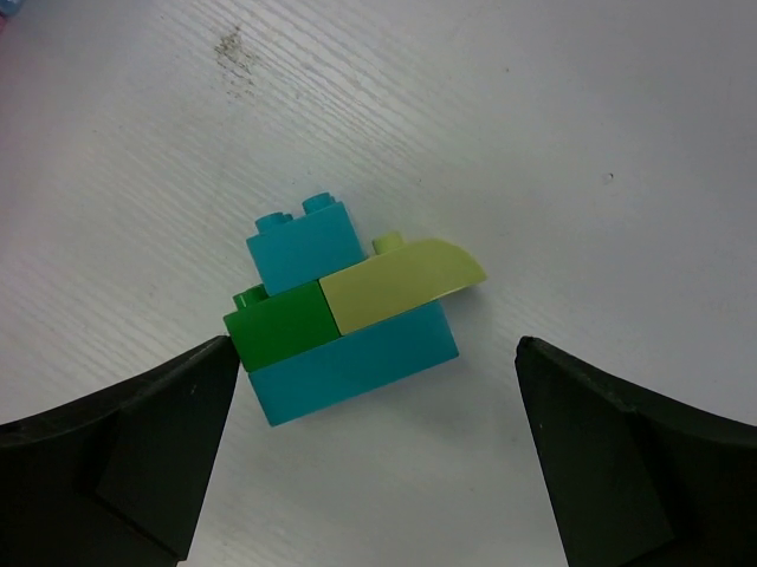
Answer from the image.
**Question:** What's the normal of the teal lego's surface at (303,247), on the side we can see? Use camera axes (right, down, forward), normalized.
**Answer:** [0.02, 0.09, -1.00]

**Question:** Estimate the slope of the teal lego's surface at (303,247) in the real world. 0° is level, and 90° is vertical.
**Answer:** 2°.

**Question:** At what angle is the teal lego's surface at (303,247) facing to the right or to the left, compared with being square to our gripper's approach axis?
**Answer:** To the right by 2°.

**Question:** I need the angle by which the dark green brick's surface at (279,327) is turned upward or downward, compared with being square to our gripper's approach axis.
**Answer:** Upward by 43°.

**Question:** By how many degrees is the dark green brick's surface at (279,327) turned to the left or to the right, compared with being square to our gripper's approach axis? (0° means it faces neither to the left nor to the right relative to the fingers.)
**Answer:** To the right by 1°.

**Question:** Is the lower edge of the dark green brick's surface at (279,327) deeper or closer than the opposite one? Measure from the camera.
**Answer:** Deeper.

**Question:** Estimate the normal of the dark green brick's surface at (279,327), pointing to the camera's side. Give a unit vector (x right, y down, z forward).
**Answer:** [0.01, 0.11, -0.99]

